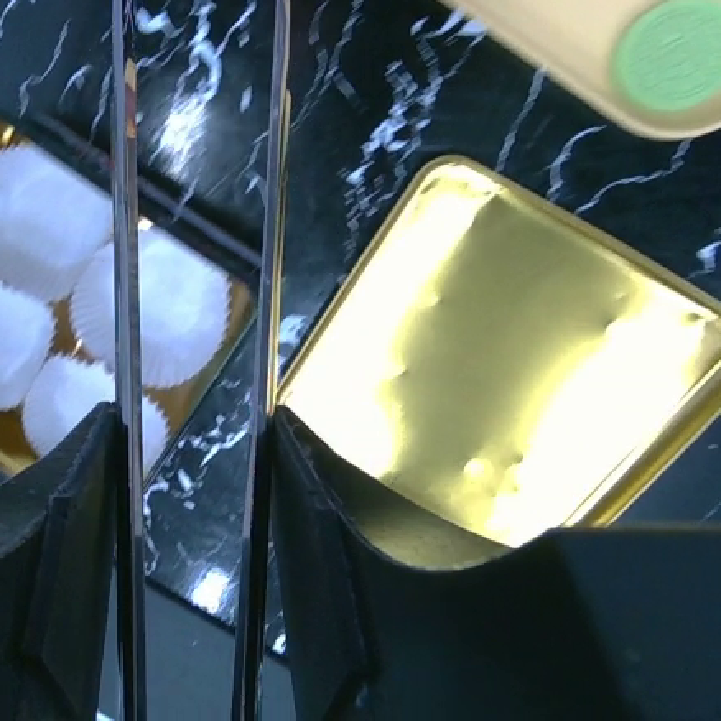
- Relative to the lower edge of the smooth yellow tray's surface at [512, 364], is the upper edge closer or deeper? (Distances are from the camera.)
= Closer
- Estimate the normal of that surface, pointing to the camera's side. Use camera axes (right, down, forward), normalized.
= [-0.03, 0.31, -0.95]
